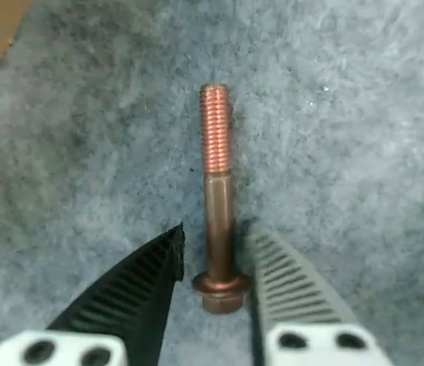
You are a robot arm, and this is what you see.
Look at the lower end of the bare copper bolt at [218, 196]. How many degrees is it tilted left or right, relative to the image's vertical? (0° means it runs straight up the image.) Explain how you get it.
Ends: lower [221, 313]; upper [216, 84]
Result: Right by 1°
